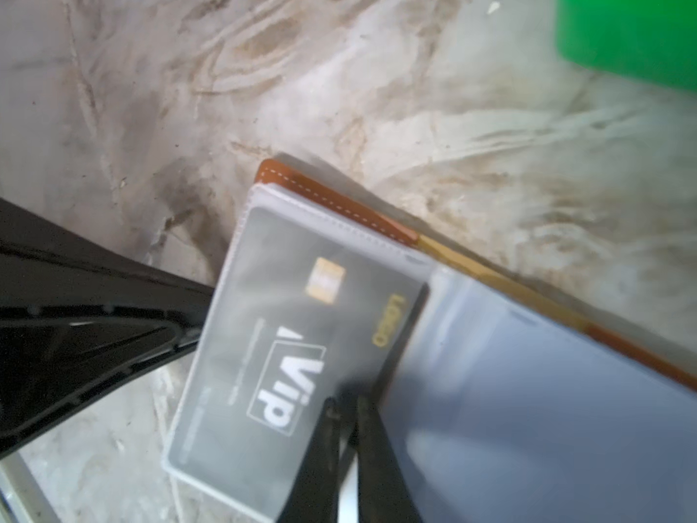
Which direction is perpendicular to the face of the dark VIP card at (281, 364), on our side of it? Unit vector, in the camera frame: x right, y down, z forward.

(-0.22, 0.19, -0.96)

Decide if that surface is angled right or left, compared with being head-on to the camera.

left

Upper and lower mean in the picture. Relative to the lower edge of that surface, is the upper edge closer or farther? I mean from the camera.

closer

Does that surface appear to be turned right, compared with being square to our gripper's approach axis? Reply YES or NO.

NO

